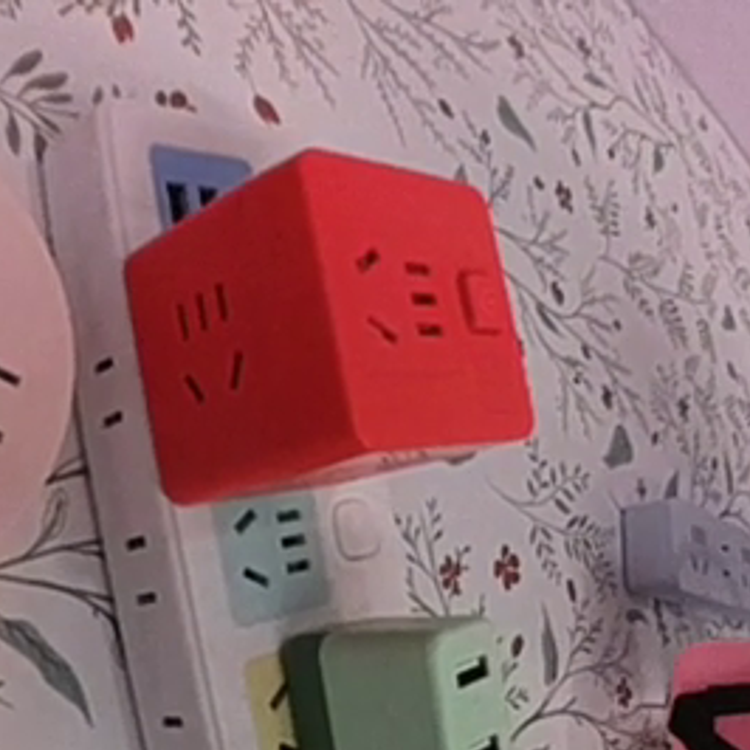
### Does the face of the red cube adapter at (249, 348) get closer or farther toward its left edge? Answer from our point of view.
Farther.

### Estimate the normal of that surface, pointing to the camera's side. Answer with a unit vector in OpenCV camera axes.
x=-0.65, y=0.01, z=-0.76

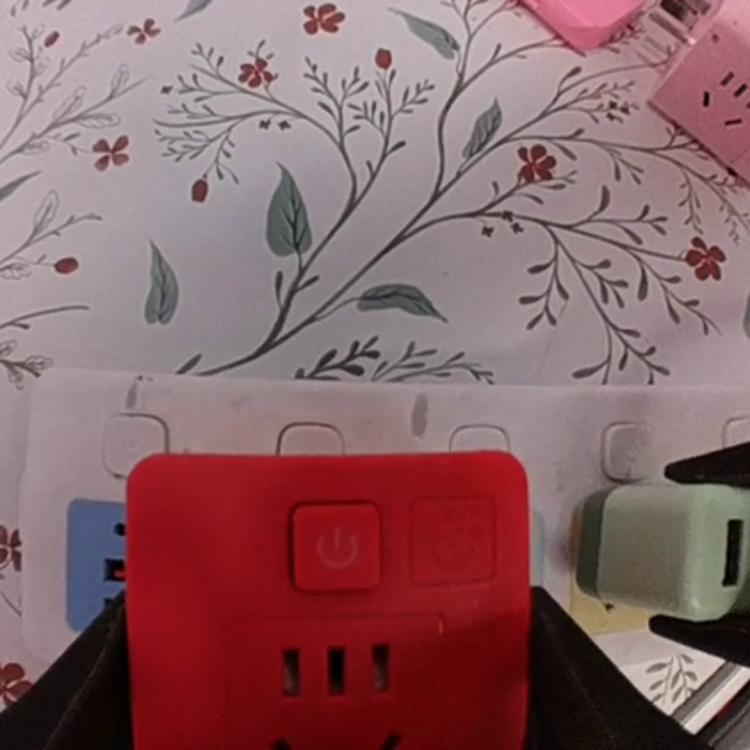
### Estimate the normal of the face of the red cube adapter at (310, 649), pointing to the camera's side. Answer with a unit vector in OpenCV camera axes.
x=0.17, y=-0.16, z=-0.97

